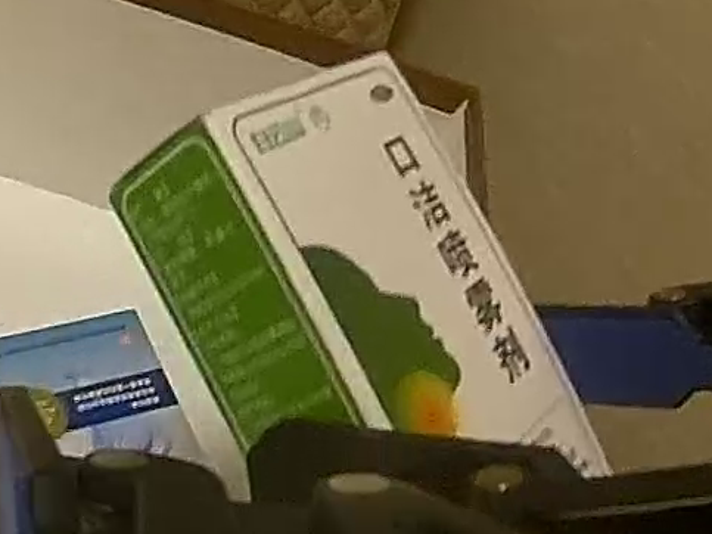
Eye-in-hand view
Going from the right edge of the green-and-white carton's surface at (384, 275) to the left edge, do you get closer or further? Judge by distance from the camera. closer
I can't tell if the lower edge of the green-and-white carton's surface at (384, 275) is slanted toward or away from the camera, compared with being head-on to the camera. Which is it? toward the camera
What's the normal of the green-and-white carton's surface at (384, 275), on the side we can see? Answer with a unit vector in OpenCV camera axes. (0.63, -0.33, -0.71)
